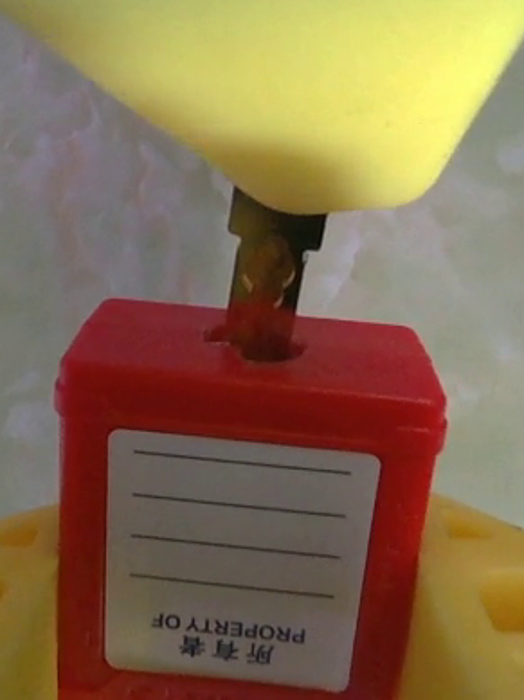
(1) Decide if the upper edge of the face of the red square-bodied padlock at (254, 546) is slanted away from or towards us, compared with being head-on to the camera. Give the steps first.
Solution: Normal (right, down, forward): x=-0.01, y=0.33, z=-0.94
Result: towards
